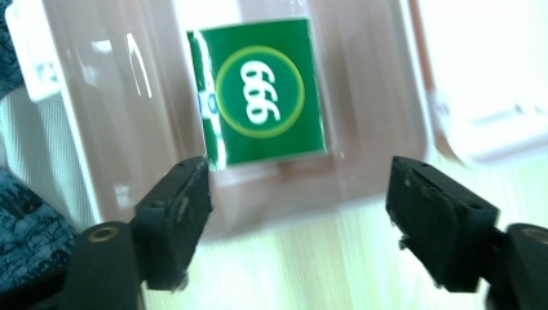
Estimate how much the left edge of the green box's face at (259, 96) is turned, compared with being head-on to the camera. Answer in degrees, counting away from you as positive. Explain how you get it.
Normal (right, down, forward): x=0.09, y=0.09, z=-0.99
Result: -2
